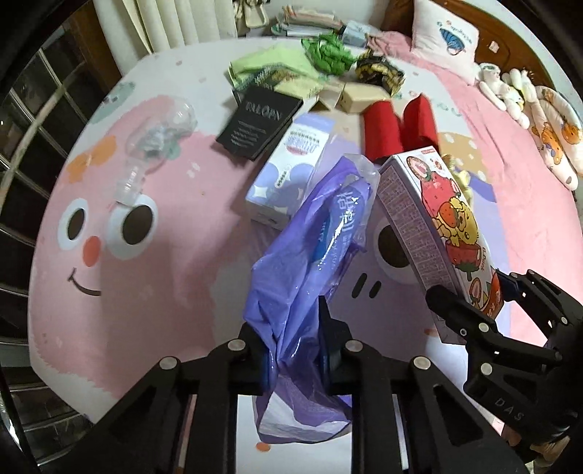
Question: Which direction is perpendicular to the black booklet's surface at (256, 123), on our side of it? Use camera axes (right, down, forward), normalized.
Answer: x=-0.30, y=0.05, z=-0.95

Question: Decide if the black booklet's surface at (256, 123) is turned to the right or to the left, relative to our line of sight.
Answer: left

